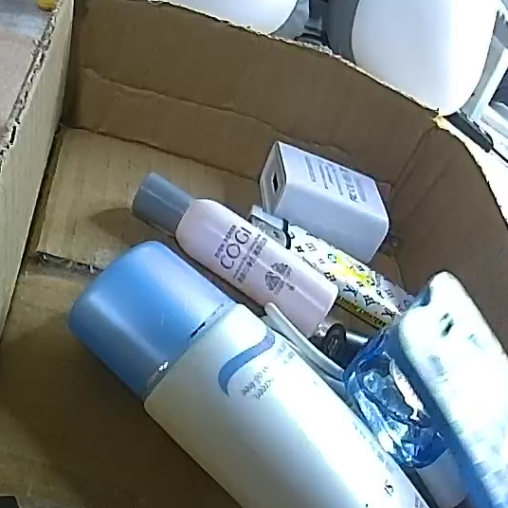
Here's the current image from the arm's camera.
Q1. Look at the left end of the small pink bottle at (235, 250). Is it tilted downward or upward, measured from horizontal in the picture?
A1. upward

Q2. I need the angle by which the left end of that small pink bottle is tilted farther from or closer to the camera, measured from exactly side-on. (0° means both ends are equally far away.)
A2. 8° farther from the camera

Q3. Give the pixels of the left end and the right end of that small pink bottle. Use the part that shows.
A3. (137, 192) and (329, 314)

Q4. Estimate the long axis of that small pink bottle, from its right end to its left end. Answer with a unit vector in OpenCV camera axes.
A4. x=-0.86, y=-0.51, z=0.10

